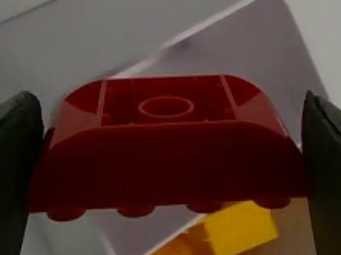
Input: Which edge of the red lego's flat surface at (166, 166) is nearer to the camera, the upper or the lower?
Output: Upper
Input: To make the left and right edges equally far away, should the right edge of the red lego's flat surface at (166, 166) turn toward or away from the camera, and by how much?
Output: Turn it toward the camera by 5°
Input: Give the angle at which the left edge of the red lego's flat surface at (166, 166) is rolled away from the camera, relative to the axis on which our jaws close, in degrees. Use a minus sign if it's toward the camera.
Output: -7
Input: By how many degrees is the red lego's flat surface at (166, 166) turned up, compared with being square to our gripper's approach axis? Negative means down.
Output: 39
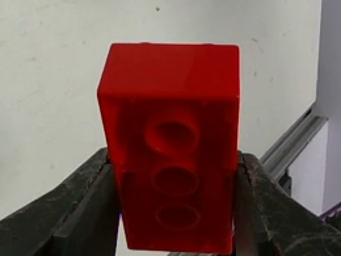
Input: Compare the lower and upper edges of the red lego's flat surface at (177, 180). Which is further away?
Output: Lower
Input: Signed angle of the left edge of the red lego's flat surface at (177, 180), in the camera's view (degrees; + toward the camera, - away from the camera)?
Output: -6
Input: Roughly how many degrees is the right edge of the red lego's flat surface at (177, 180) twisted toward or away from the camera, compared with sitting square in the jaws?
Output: Toward by 2°
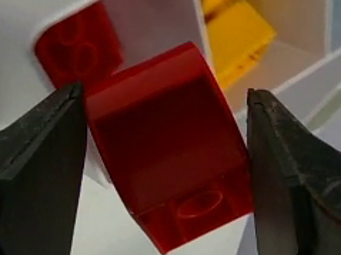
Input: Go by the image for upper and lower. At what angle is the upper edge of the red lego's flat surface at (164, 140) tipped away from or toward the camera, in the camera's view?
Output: Toward by 6°
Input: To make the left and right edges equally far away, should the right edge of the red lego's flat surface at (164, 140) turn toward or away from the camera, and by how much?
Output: Turn it toward the camera by 2°
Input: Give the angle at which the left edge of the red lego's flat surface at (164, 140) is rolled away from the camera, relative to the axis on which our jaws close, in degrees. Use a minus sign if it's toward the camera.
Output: -5
